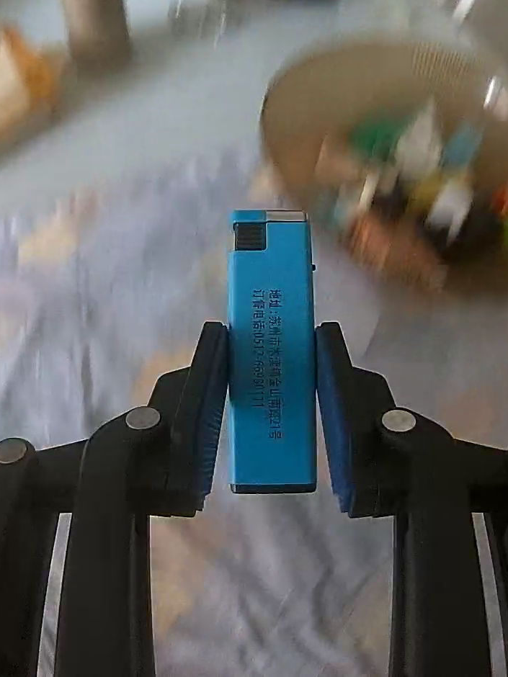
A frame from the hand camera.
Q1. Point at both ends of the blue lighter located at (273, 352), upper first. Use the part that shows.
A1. (268, 209) and (277, 493)

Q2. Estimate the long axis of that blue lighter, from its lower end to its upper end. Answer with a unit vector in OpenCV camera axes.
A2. [-0.02, -0.98, 0.18]

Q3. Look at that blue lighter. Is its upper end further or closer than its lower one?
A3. further

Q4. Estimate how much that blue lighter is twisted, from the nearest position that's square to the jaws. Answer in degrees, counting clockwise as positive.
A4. -2

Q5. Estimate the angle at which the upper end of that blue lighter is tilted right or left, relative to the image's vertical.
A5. left by 2°

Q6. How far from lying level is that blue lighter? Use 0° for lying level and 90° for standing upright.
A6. 11°

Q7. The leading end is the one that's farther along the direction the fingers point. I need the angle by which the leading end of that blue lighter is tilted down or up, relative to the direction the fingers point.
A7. up by 49°

